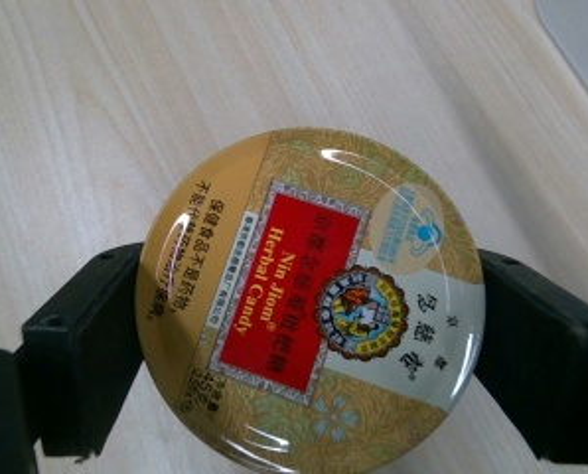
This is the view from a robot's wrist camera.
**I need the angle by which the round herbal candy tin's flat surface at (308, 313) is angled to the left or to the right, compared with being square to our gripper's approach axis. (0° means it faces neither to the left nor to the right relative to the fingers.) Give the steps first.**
Normal (right, down, forward): x=0.02, y=-0.16, z=-0.99
Fingers: x=-0.08, y=-0.31, z=0.95
Result: 5 deg left

